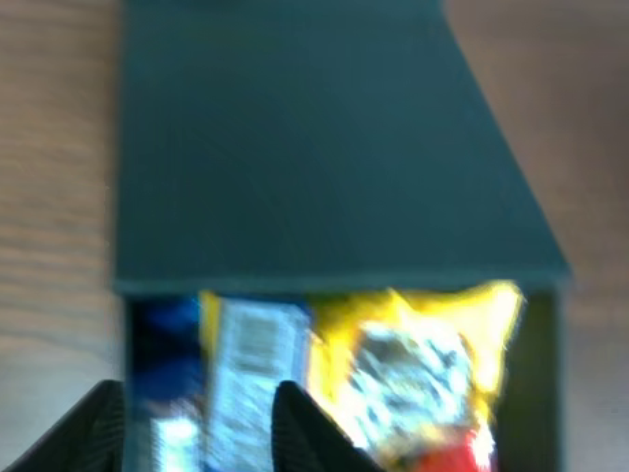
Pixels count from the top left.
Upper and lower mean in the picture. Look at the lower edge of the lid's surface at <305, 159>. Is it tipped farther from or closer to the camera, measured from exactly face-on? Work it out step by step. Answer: Normal (right, down, forward): x=0.30, y=-0.49, z=-0.82
Result: Closer
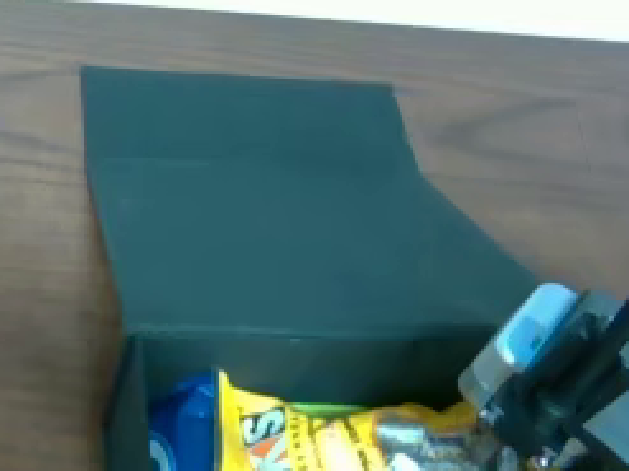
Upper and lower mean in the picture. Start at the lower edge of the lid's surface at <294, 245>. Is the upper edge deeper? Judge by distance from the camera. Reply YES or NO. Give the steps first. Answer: Normal (right, down, forward): x=0.21, y=-0.90, z=-0.38
Result: YES
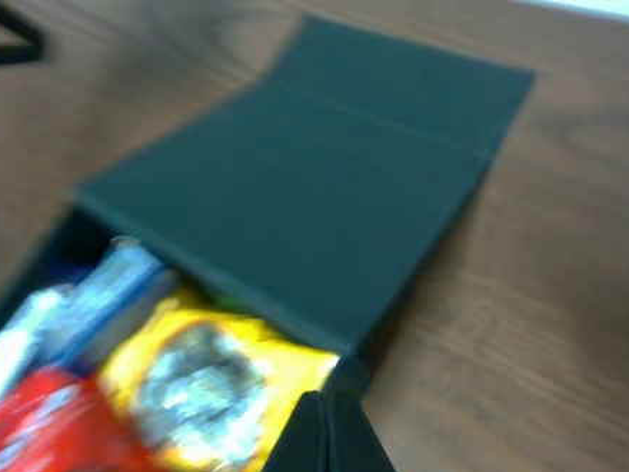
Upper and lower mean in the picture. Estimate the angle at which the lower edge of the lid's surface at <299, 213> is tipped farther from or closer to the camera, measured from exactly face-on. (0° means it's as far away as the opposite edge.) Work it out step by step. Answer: Normal (right, down, forward): x=0.01, y=-0.74, z=-0.68
Result: Closer by 50°
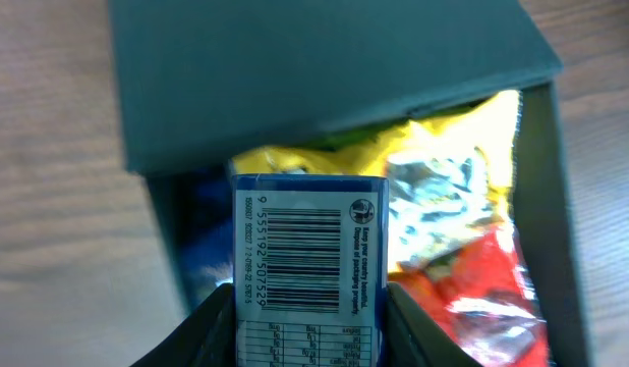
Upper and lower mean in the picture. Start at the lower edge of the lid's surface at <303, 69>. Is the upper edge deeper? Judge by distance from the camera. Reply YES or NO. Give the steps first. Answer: Normal (right, down, forward): x=0.07, y=-0.35, z=-0.93
Result: YES
